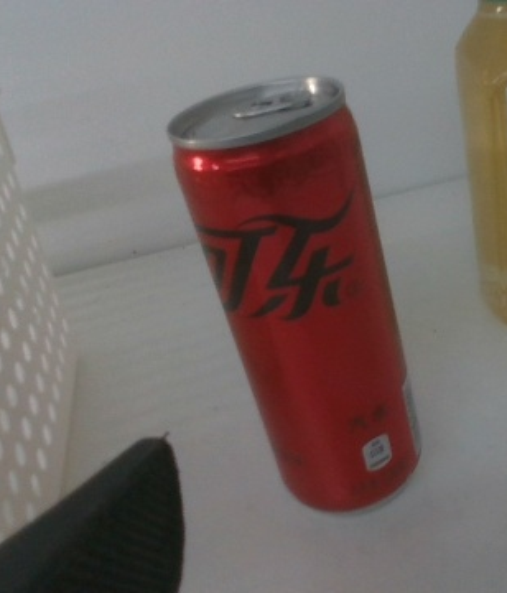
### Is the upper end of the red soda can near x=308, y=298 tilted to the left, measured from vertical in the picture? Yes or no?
Yes

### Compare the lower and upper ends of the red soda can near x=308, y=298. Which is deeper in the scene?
The lower end

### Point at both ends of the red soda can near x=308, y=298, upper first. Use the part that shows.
x=256, y=85 and x=360, y=509

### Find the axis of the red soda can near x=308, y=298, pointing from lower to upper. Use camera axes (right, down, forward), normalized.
[-0.24, -0.81, -0.53]

